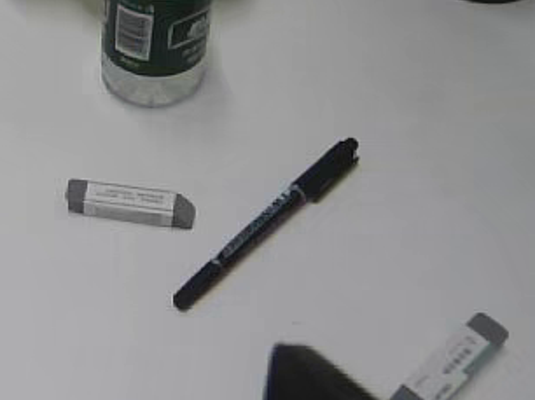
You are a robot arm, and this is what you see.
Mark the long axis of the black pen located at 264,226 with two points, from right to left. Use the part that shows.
358,142 and 174,305
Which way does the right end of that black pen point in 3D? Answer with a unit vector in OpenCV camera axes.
[0.61, -0.56, 0.56]
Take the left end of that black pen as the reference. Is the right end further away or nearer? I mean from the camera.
Further away.
